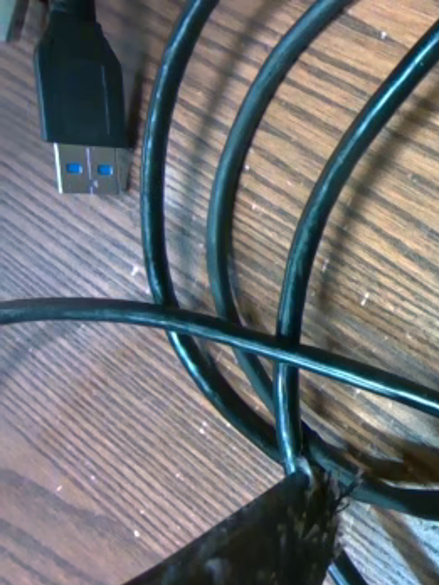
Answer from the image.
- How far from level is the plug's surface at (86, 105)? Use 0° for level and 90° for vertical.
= 52°
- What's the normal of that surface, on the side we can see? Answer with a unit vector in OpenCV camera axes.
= [0.02, 0.31, -0.95]
